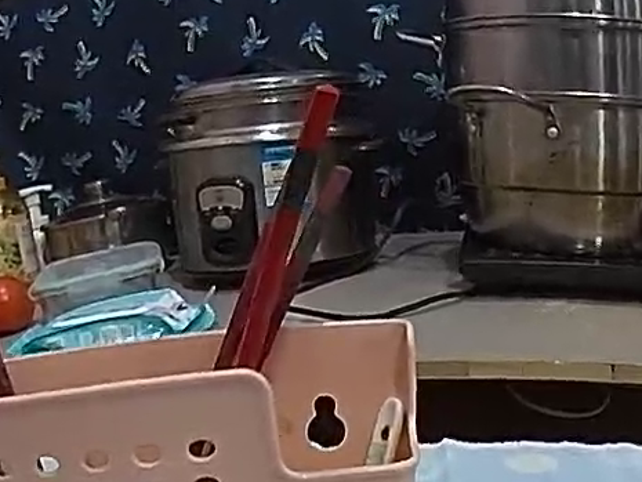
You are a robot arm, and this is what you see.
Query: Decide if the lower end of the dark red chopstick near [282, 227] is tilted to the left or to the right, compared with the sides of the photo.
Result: To the left.
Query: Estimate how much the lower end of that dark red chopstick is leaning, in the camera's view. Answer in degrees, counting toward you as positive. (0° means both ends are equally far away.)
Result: -18
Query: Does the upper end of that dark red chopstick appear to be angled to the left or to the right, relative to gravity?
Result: To the right.
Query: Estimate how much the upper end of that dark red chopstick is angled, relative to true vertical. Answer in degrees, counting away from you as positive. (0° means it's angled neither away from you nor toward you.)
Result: -11
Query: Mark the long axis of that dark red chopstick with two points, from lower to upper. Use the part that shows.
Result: [235, 372] and [334, 85]
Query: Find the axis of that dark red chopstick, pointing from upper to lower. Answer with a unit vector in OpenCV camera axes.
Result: [-0.31, 0.90, 0.30]
